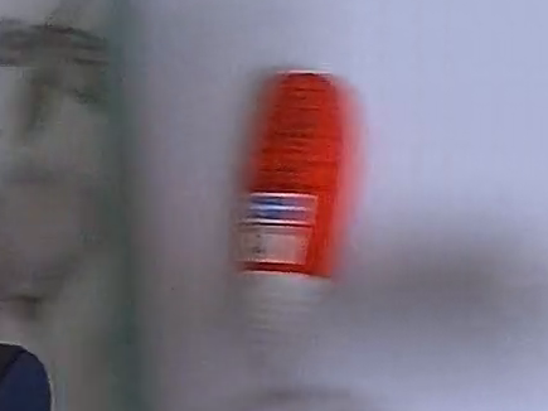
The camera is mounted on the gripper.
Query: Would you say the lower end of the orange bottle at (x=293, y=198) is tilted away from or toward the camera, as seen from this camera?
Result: toward
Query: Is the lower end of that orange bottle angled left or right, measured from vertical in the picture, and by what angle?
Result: left by 8 degrees
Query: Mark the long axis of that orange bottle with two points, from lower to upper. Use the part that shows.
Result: (x=276, y=324) and (x=311, y=72)
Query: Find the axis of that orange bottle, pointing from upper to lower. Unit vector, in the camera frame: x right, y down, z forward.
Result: (-0.14, 0.97, -0.22)
